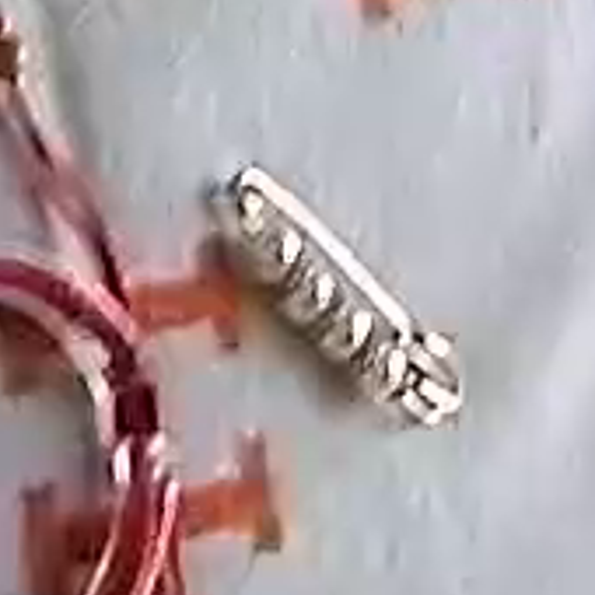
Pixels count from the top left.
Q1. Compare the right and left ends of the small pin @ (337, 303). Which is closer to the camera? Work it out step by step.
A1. Ends: left (216, 186); right (454, 421)
Axis, right to left (right, down, forward): x=-0.67, y=-0.60, z=-0.44
Result: The left end.

